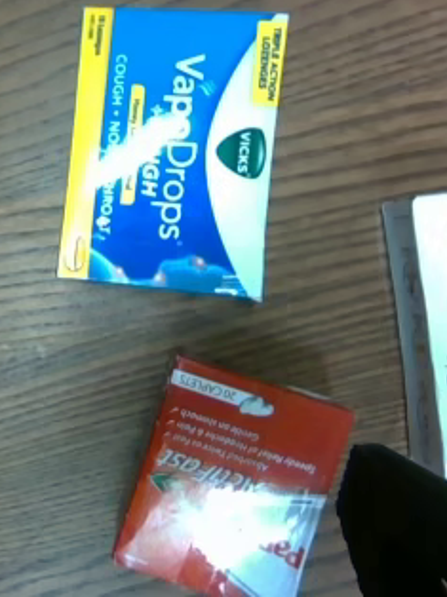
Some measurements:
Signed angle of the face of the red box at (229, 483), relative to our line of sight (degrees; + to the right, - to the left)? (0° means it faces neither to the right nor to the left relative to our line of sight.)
7
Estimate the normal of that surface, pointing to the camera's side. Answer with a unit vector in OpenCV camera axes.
[0.13, 0.06, -0.99]
